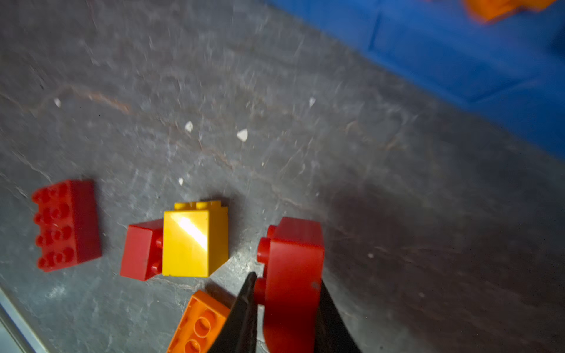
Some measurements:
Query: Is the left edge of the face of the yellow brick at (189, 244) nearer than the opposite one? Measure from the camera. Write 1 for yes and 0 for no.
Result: 0
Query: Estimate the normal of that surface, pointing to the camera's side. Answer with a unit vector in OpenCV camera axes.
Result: (-0.12, -0.09, -0.99)
